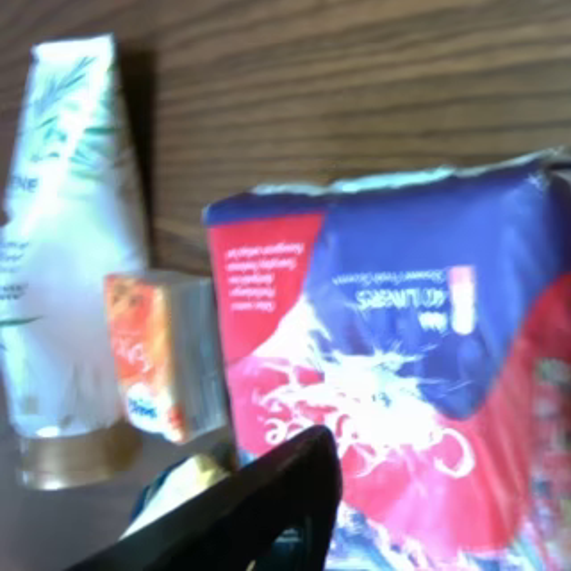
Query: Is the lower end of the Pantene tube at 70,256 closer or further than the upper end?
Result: further
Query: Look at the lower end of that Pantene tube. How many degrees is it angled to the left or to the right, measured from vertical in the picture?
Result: left by 3 deg
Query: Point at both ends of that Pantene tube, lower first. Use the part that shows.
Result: 59,488 and 79,30
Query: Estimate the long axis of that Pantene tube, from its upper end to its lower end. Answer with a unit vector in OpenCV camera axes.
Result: [-0.06, 0.98, 0.21]
